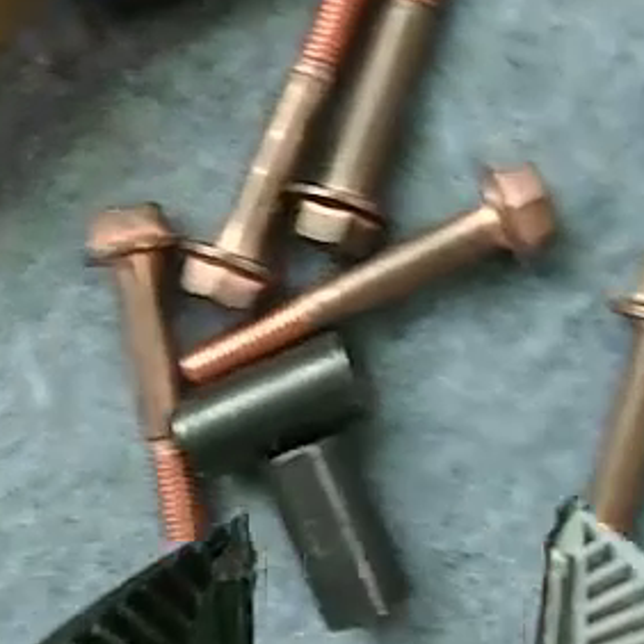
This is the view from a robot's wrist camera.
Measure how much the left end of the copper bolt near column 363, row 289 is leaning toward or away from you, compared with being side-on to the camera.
away by 10°
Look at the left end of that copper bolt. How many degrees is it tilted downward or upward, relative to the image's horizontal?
down by 25°
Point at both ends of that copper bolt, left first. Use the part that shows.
column 183, row 374 and column 551, row 199
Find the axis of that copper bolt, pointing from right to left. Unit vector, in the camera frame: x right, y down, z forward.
(-0.89, 0.41, 0.21)
